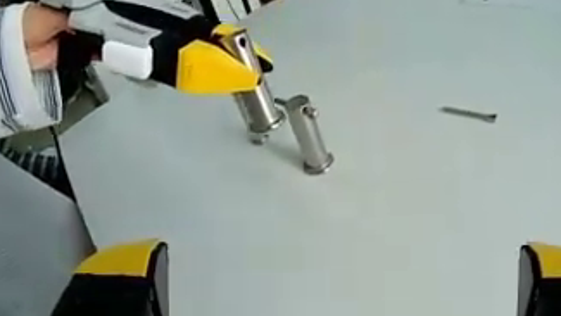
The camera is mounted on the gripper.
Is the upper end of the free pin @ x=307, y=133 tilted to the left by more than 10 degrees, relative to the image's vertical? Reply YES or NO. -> YES
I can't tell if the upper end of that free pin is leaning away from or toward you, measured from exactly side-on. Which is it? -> Toward.
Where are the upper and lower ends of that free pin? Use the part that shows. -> x=293, y=94 and x=322, y=172
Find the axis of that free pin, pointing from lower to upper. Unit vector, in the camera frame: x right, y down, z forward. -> x=-0.32, y=-0.73, z=-0.60
